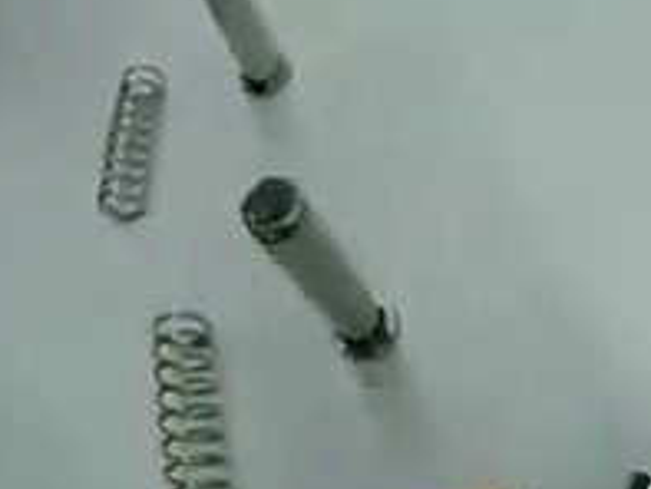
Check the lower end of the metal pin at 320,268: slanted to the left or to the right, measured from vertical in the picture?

right

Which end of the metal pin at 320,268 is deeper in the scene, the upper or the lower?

lower

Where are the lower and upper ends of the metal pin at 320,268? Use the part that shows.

387,349 and 255,185

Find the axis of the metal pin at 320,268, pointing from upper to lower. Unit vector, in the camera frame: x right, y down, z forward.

[0.35, 0.47, 0.81]

